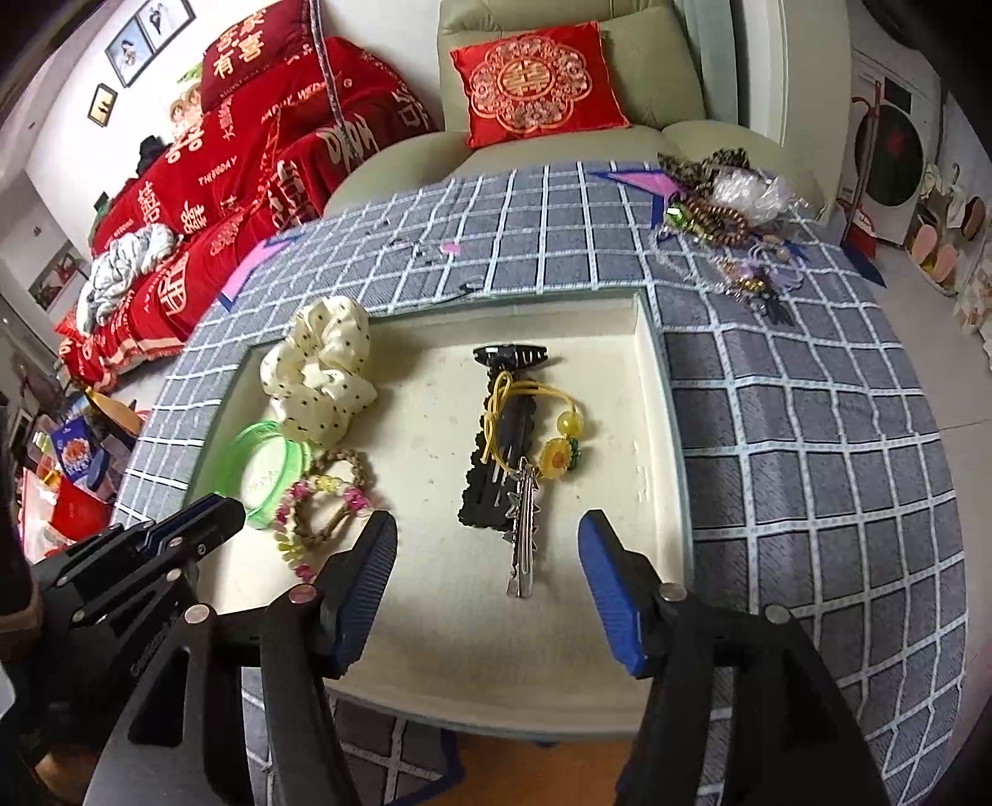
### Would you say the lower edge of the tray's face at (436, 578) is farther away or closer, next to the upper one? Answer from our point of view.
closer

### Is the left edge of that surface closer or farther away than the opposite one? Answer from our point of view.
farther away

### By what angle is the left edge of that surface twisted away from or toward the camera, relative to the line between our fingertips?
13 deg away from the camera

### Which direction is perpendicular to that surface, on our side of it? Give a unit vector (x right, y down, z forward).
(-0.20, -0.54, -0.81)

